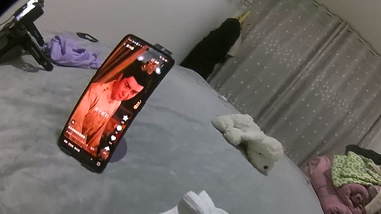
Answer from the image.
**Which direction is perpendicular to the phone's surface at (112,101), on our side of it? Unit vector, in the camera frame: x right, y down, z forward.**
x=0.17, y=-0.09, z=-0.98

